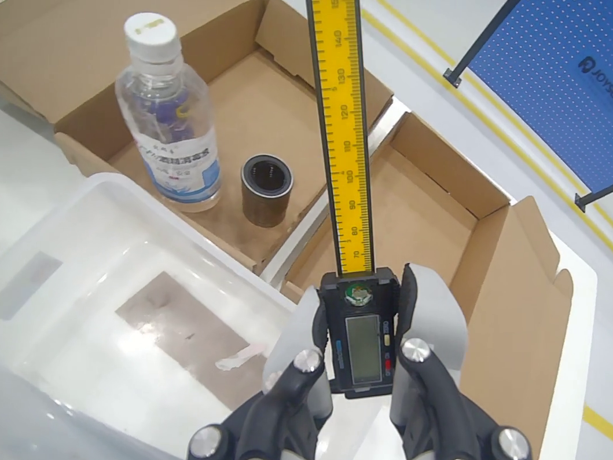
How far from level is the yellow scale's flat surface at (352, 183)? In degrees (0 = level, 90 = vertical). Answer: 41 degrees
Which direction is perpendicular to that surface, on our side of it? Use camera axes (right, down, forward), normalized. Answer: (-0.08, 0.23, -0.97)
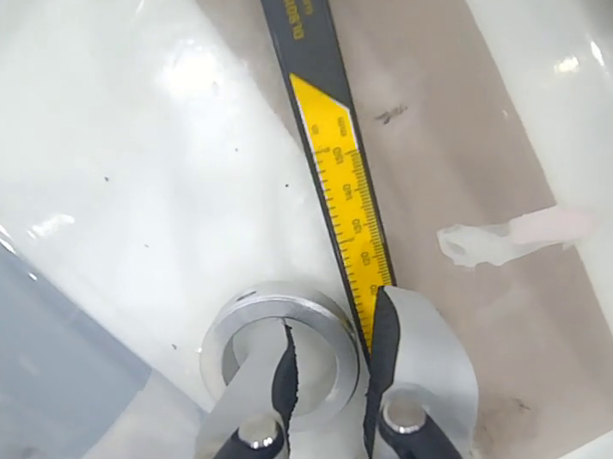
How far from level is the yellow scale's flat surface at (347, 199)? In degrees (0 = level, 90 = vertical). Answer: 7 degrees
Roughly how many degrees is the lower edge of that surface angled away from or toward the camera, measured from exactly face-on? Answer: 3 degrees away from the camera
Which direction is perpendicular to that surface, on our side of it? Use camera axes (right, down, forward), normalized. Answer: (0.08, 0.11, -0.99)
